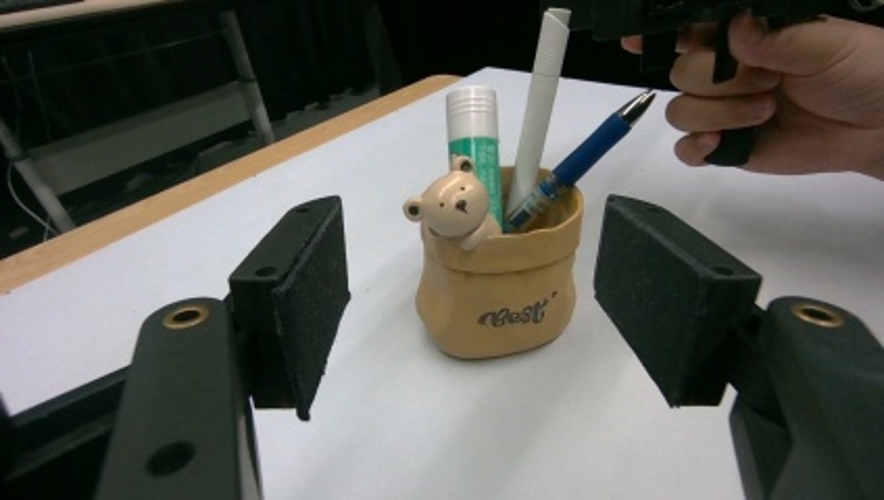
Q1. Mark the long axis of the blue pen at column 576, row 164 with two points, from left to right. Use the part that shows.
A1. column 508, row 227 and column 653, row 92

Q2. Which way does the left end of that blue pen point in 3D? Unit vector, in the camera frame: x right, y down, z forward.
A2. x=-0.61, y=0.61, z=0.51

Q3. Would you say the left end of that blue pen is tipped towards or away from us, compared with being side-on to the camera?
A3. away

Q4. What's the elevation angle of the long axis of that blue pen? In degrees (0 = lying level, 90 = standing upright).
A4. 48°

